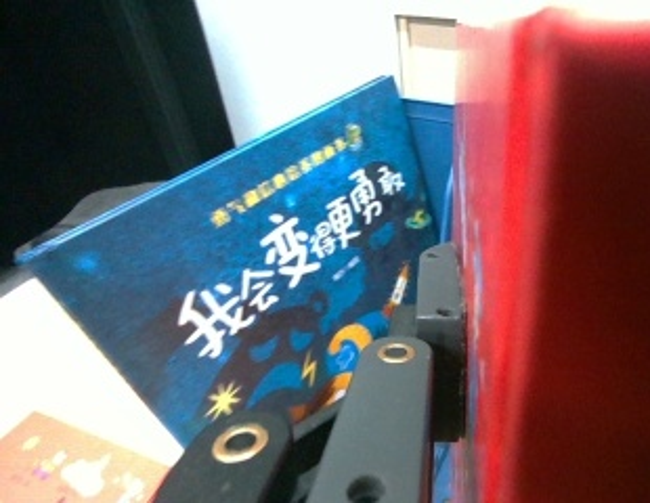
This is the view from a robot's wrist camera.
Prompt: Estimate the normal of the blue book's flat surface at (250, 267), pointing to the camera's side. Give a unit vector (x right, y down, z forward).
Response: [0.68, 0.12, -0.72]

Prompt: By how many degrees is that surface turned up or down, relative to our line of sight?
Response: Down by 10 deg

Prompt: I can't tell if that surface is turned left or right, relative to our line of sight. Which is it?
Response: Right

